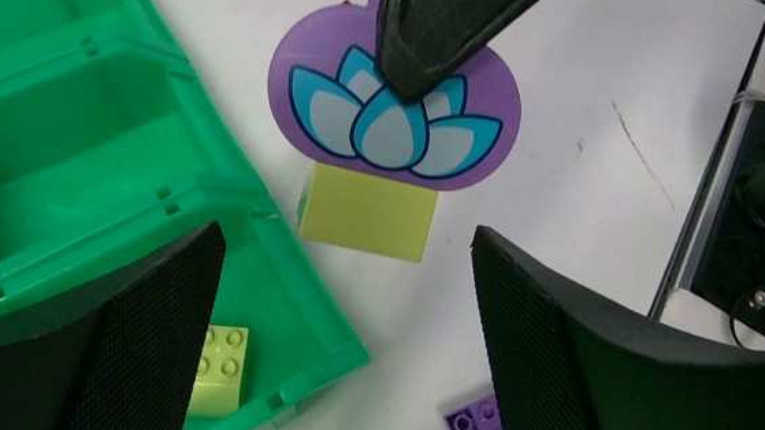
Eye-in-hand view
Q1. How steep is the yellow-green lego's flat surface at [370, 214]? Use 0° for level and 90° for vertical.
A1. 37°

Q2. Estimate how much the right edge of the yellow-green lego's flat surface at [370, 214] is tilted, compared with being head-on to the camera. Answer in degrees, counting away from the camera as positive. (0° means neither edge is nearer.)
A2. 4

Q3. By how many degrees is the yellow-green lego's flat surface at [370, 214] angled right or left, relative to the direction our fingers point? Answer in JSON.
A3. {"direction": "right", "degrees": 5}

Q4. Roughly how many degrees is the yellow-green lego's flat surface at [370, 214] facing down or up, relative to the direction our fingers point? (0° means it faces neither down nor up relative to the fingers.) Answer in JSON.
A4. {"direction": "up", "degrees": 43}

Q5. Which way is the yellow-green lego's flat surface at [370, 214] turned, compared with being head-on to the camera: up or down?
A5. down

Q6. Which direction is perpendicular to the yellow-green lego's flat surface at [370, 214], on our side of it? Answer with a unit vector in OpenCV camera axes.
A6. x=0.09, y=0.21, z=-0.97

